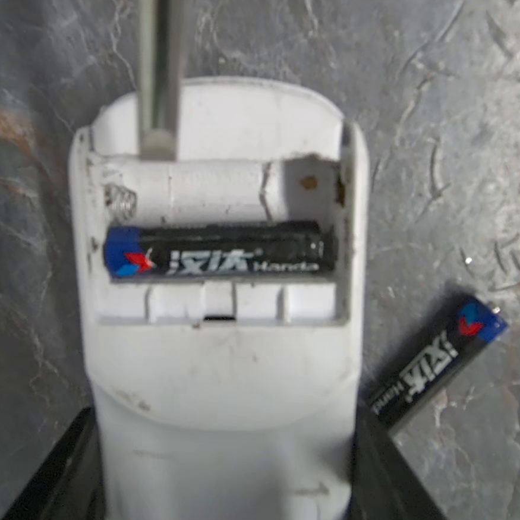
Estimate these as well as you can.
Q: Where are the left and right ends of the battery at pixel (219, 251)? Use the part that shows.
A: (103, 253) and (335, 249)
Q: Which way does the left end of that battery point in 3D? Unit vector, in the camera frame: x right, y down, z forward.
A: [-1.00, 0.02, -0.07]
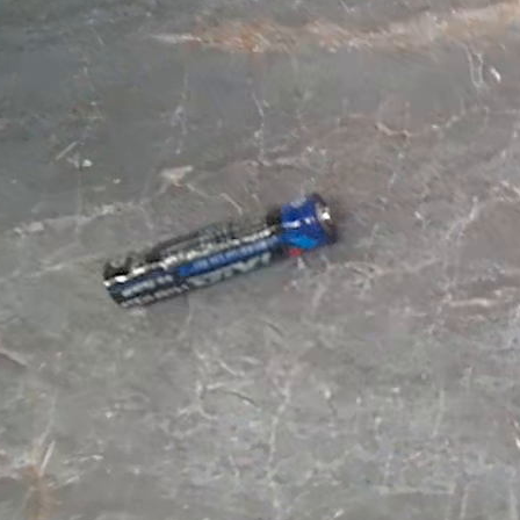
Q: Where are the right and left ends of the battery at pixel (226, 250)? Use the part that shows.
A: (332, 214) and (107, 290)
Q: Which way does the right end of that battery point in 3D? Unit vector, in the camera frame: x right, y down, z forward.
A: [0.86, -0.31, -0.39]
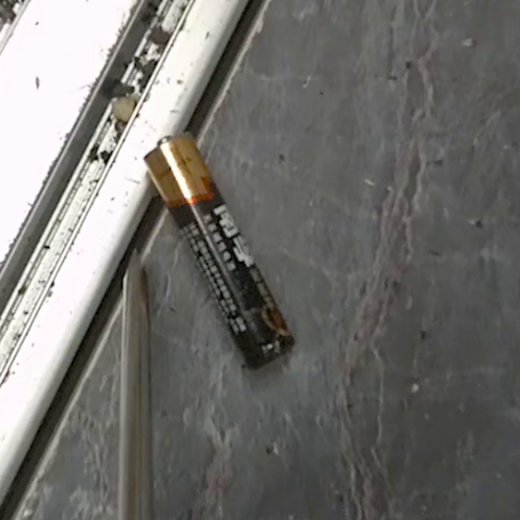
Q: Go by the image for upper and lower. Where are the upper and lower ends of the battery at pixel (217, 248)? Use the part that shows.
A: (163, 139) and (273, 360)
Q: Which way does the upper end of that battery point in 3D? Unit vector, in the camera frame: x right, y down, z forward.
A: [-0.46, -0.88, -0.09]
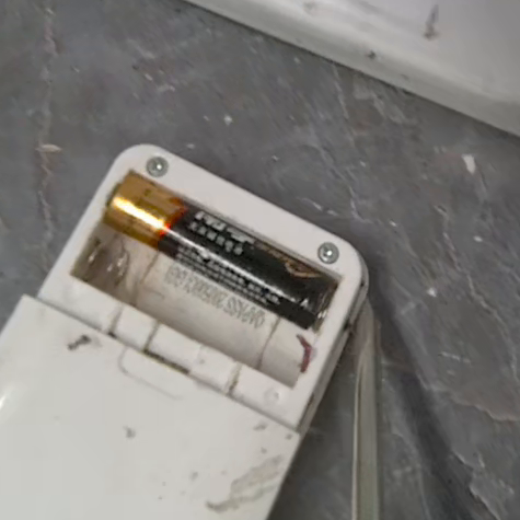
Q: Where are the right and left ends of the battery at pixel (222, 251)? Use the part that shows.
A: (326, 308) and (113, 190)
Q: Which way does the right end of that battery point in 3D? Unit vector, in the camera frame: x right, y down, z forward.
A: [0.88, 0.46, -0.11]
